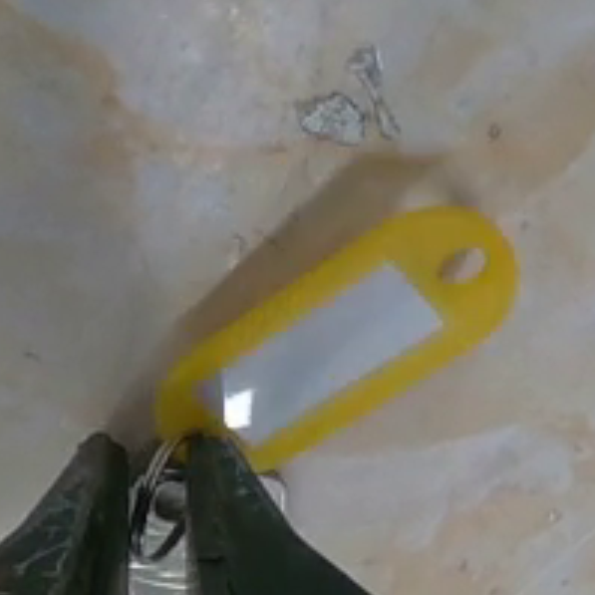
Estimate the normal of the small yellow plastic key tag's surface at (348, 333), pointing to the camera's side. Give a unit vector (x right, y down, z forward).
x=0.27, y=0.43, z=-0.86
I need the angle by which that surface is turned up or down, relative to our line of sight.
29° down.
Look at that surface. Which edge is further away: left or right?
Right.
